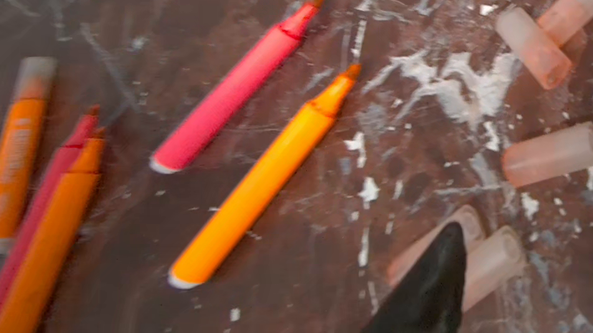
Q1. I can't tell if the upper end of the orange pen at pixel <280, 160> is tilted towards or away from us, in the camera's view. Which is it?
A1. Towards

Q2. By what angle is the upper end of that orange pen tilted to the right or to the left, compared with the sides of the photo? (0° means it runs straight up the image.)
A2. 39° right

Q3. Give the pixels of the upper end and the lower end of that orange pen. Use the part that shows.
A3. <358, 65> and <176, 288>

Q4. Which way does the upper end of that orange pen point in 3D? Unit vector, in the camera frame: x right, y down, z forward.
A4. x=0.52, y=-0.71, z=-0.47

